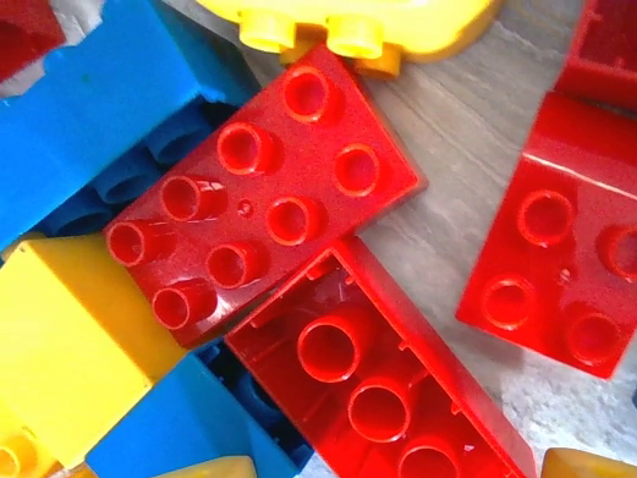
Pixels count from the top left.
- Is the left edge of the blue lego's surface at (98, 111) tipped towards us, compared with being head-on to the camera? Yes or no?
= No.
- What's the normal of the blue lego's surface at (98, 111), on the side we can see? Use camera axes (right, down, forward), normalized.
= x=-0.31, y=0.13, z=-0.94
